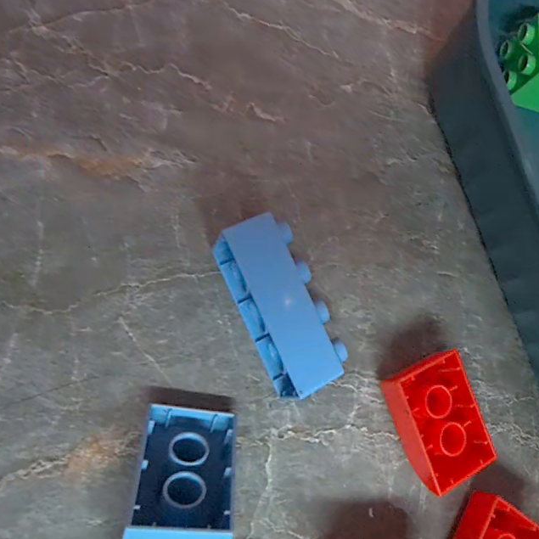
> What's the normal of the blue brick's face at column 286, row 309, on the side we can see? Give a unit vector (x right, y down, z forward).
(0.19, -0.18, -0.97)
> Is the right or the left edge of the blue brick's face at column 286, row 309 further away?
right
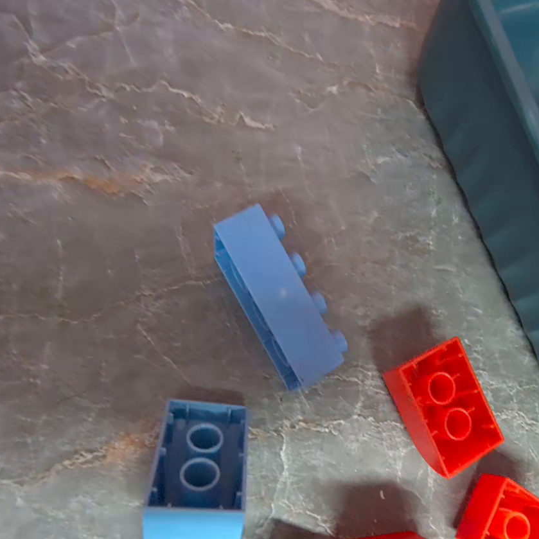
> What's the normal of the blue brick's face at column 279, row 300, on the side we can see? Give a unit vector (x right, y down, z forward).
(0.10, -0.31, -0.94)
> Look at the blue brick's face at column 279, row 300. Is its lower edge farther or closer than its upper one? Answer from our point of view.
closer
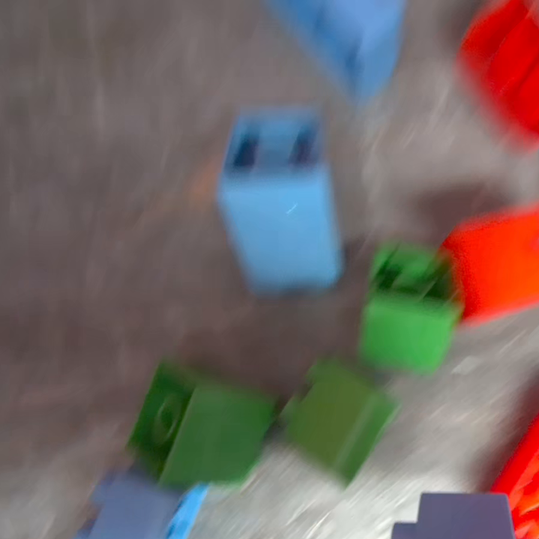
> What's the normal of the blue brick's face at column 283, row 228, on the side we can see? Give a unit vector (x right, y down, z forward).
(-0.07, 0.57, -0.82)
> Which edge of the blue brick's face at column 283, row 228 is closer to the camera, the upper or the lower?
upper
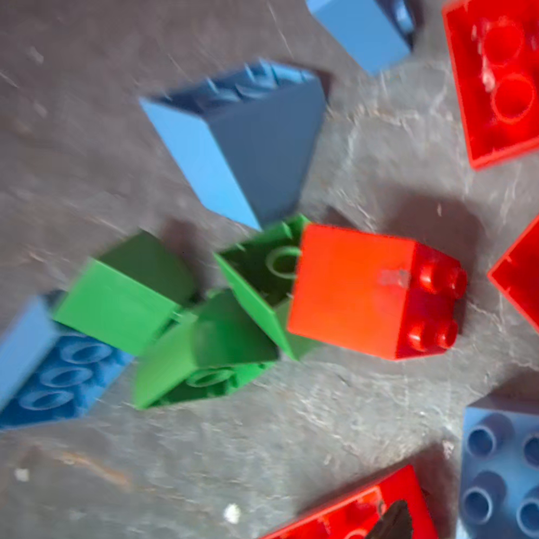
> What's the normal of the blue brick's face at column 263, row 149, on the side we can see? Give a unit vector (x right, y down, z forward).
(0.60, 0.28, -0.75)
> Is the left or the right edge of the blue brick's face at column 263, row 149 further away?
right
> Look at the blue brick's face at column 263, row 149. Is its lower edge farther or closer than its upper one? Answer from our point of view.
farther
